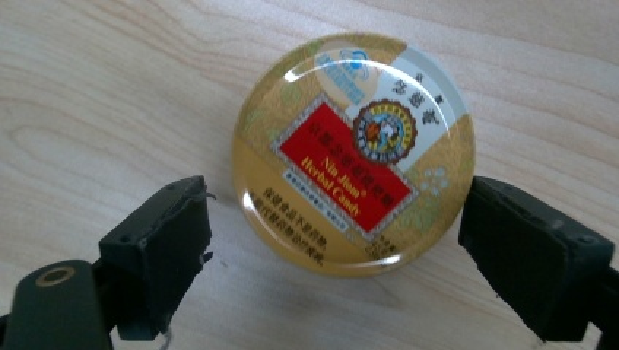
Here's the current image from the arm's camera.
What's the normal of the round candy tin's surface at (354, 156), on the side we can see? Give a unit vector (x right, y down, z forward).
[0.00, 0.15, -0.99]
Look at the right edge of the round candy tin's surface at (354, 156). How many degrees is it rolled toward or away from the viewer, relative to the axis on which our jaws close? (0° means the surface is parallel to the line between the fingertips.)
0 deg
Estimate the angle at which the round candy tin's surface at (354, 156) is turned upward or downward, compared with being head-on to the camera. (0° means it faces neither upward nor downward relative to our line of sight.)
down by 5 deg
